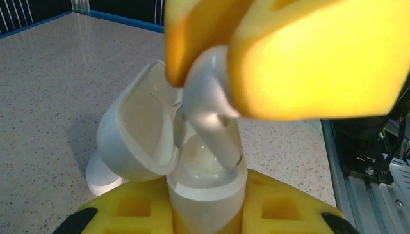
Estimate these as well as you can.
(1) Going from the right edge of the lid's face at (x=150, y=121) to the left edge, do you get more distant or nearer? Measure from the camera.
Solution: Nearer
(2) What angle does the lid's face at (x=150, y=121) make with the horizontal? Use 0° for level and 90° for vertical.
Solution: 44°
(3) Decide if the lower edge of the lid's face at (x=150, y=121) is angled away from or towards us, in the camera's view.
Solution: Towards us
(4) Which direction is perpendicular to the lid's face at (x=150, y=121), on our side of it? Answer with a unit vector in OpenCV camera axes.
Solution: x=0.78, y=-0.53, z=-0.33
